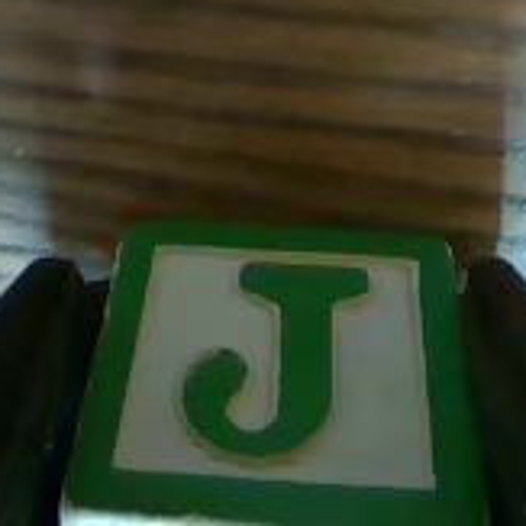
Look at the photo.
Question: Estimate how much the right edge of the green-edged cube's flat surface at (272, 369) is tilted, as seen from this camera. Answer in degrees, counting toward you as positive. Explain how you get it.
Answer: Normal (right, down, forward): (0.01, -0.64, -0.77)
Result: -1

